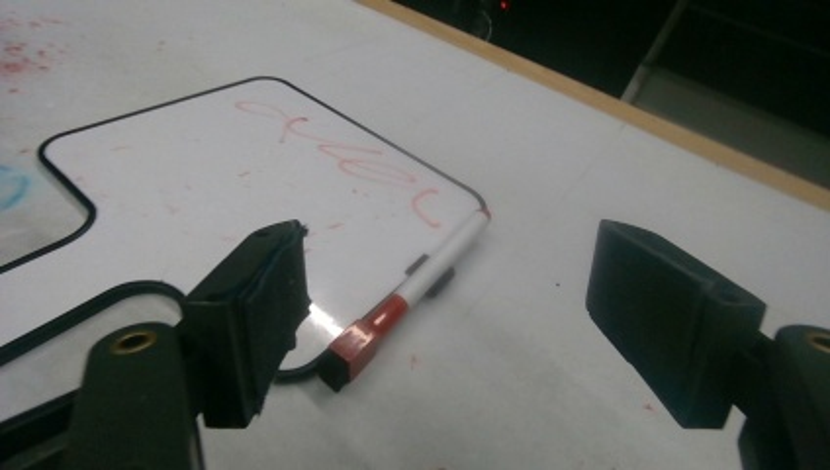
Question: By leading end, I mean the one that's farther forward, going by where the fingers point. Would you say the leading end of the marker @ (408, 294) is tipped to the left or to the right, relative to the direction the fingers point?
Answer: right

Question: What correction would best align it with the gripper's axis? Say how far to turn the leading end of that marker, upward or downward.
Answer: turn it down by 15 degrees

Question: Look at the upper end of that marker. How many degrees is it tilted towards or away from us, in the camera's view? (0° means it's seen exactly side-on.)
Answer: away by 43 degrees

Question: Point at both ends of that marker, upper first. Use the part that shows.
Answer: (488, 212) and (324, 381)

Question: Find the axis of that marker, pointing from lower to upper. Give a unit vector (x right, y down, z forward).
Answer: (0.53, -0.46, 0.72)

